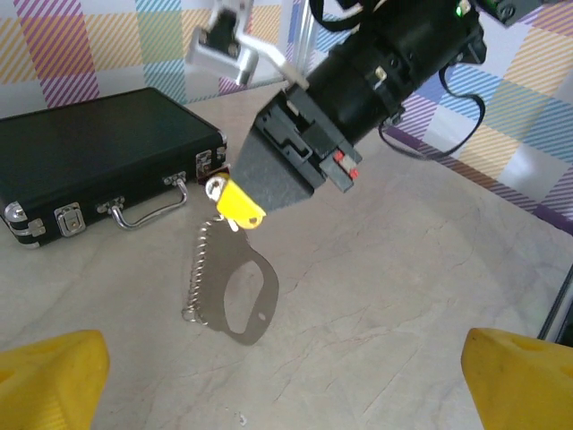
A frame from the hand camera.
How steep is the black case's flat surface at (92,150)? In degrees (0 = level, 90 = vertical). 1°
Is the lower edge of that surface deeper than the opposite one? no
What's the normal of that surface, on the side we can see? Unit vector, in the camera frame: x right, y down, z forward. x=0.16, y=-0.73, z=-0.66
